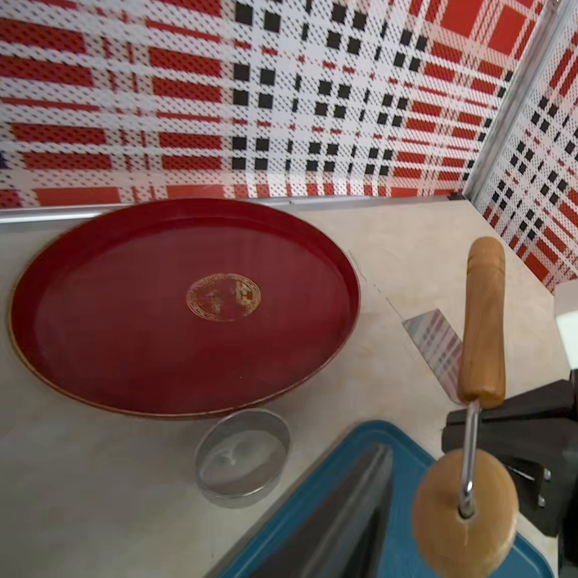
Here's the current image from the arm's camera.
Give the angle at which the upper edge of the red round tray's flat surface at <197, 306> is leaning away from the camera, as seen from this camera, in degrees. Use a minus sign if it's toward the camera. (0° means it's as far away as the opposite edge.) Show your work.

Normal (right, down, forward): (0.08, -0.66, -0.75)
Result: 39

